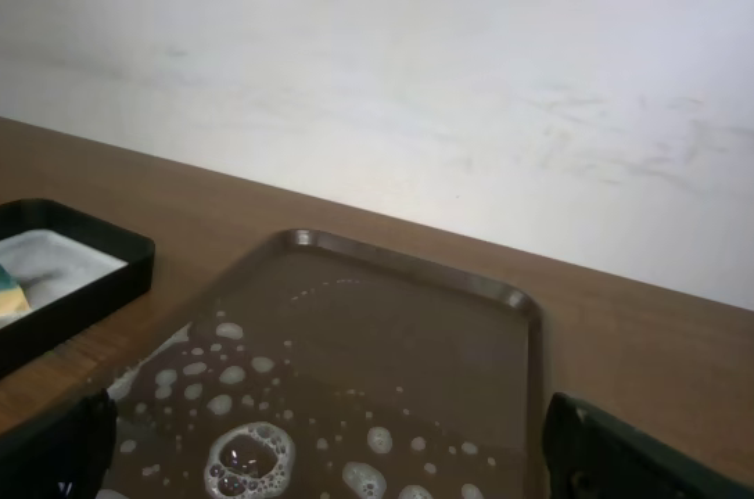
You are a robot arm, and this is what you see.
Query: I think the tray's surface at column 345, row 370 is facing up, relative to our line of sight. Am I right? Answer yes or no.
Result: yes
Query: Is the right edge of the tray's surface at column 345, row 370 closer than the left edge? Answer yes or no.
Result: no
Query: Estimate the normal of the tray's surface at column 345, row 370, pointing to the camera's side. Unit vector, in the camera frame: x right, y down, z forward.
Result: x=0.16, y=-0.88, z=-0.45
